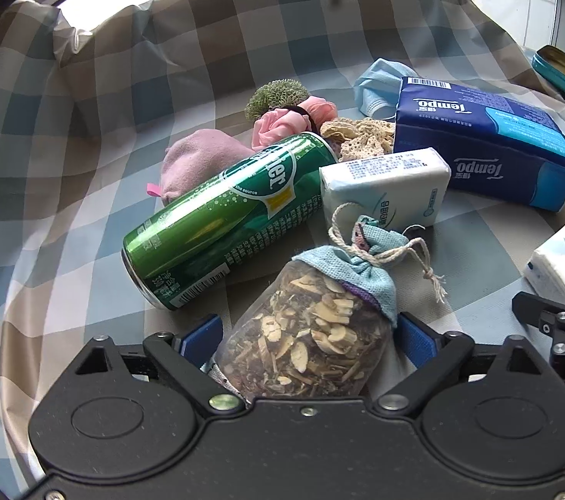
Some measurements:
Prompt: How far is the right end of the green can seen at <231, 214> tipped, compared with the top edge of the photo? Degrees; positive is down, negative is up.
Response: -36

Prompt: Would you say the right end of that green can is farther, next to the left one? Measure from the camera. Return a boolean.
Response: true

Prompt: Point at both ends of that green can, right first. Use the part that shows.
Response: <330, 147> and <138, 289>

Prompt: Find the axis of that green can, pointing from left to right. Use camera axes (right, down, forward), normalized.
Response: [0.76, -0.61, 0.22]

